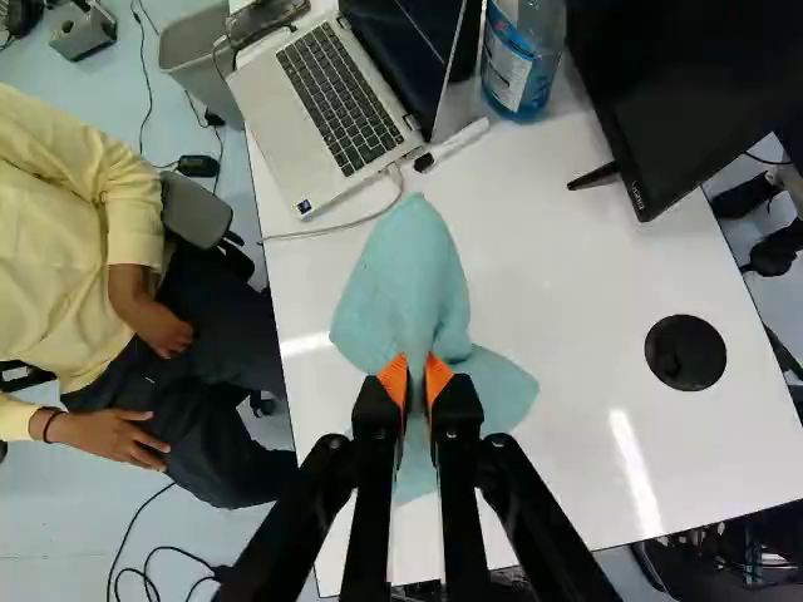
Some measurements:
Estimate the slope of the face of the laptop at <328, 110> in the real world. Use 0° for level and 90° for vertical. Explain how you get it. Normal (right, down, forward): (-0.18, -0.19, -0.96)
Up: (-0.17, -0.20, -0.97)
Result: 1°
